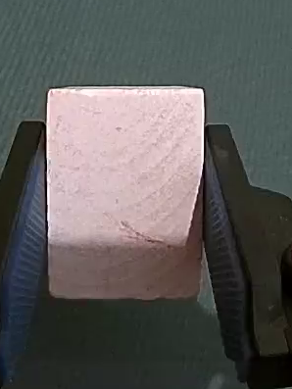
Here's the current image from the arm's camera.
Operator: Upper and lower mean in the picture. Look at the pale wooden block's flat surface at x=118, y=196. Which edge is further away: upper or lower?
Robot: The lower edge
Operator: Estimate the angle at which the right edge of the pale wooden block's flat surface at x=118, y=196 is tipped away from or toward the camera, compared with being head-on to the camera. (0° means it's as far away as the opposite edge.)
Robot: 4° toward the camera
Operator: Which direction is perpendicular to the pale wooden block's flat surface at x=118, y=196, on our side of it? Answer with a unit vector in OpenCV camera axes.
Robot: [-0.03, 0.24, -0.97]
